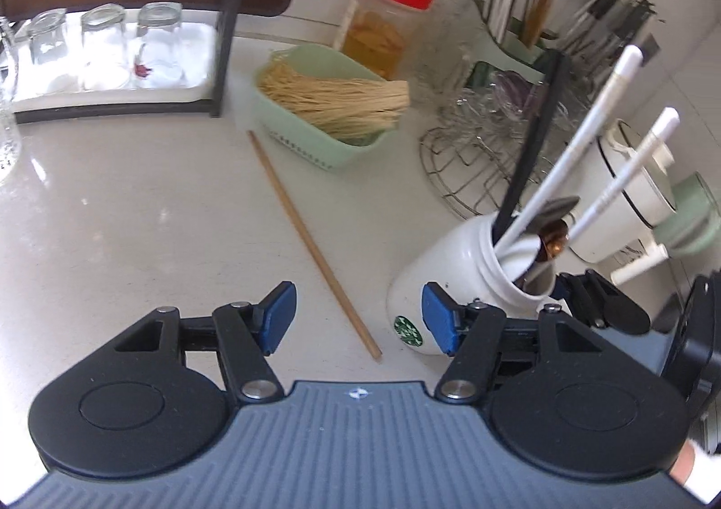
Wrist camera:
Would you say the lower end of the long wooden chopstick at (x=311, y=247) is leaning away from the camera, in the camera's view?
Nope.
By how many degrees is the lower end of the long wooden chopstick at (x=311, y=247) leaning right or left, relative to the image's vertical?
Right by 30 deg.
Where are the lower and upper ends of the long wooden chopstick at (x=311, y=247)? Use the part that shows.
(x=380, y=360) and (x=248, y=130)
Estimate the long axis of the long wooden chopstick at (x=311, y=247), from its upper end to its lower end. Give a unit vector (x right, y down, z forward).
(0.52, 0.83, -0.18)
